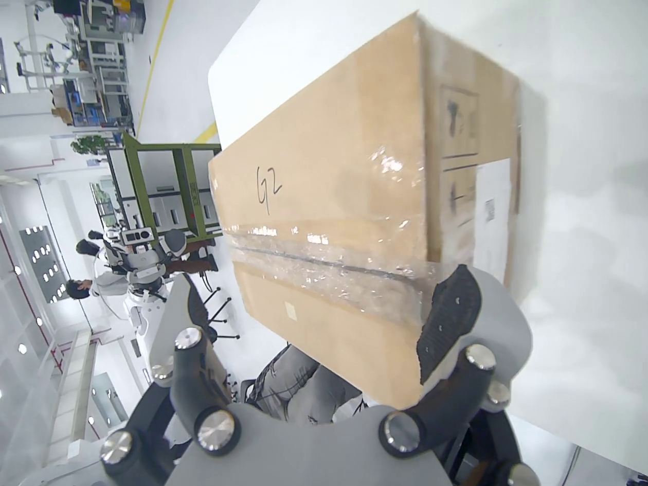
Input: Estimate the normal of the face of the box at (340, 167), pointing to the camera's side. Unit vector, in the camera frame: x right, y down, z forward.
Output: (-0.75, 0.25, -0.62)
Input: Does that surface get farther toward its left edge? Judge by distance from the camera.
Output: yes
